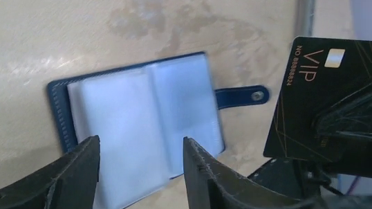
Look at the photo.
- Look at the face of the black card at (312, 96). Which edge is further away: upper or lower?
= the lower edge
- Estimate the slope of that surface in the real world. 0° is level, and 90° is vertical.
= 55 degrees
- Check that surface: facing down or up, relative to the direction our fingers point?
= up
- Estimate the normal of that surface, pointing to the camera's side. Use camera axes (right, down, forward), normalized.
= x=-0.07, y=0.46, z=-0.89
